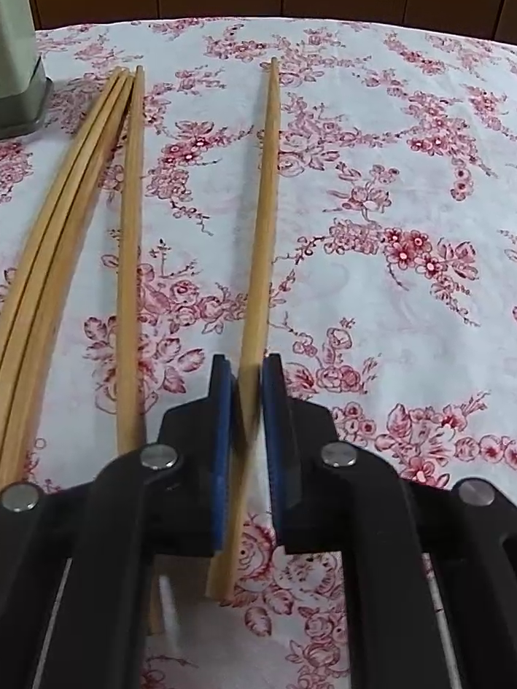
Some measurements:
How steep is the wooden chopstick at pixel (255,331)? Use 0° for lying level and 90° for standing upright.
0 degrees
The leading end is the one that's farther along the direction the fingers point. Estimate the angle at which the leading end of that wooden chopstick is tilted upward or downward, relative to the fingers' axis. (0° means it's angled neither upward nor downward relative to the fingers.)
37 degrees upward
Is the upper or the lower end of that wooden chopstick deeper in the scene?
the upper end
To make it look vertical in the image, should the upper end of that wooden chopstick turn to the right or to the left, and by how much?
turn it 5 degrees to the left
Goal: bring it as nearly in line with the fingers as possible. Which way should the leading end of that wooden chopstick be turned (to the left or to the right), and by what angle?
turn it 7 degrees to the left
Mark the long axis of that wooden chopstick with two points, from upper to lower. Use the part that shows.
(277,58) and (228,601)
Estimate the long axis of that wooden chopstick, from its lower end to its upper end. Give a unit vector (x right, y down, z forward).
x=0.07, y=-0.88, z=0.47
